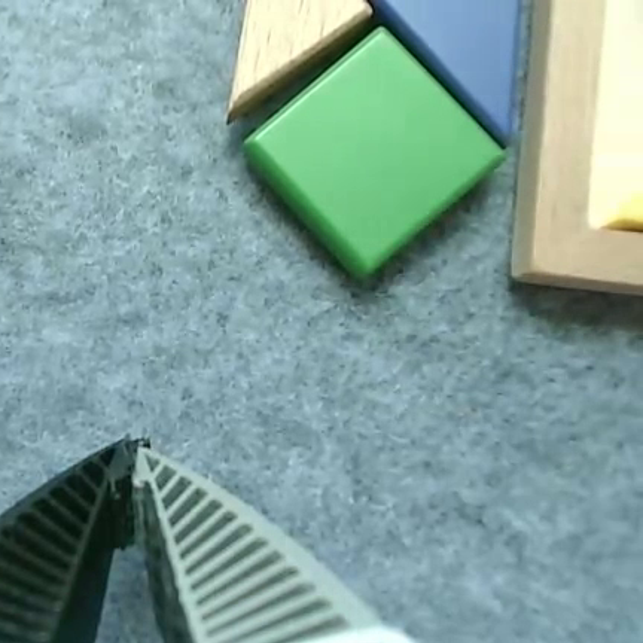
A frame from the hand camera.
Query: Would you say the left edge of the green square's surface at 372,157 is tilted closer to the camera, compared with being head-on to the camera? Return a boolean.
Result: true
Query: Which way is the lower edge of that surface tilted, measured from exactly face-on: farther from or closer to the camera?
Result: closer
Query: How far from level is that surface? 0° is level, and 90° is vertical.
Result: 0°
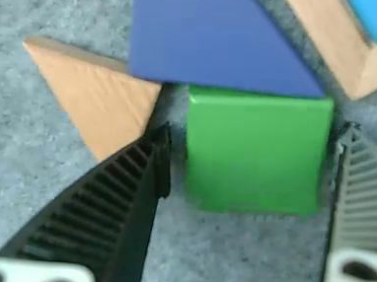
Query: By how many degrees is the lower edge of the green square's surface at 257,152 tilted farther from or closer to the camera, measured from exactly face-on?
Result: farther by 33°
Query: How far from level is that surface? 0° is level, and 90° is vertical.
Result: 1°
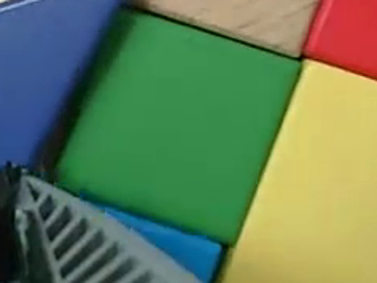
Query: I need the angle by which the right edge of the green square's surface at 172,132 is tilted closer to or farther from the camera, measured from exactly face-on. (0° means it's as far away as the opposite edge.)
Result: farther by 2°
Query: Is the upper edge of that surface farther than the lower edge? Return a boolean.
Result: false
